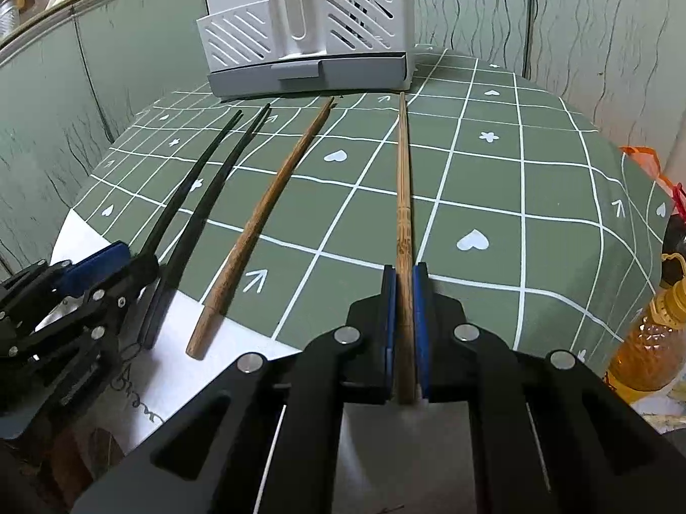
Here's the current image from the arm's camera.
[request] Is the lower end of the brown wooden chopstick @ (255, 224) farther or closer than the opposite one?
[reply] Closer
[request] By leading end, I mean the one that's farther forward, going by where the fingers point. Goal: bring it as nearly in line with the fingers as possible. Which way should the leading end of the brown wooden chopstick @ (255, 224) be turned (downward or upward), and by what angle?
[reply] Turn it down by 28°
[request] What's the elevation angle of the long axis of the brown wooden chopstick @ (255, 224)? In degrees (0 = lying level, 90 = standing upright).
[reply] 1°
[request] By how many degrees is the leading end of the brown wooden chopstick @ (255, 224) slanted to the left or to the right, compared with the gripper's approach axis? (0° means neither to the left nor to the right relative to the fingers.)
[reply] Right by 7°
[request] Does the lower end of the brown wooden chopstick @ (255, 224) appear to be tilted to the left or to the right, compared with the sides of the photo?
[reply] Left
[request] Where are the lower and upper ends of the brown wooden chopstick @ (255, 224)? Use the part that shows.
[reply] (194, 358) and (334, 98)
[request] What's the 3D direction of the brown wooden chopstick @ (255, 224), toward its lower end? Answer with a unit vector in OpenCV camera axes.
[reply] (-0.23, 0.80, -0.56)
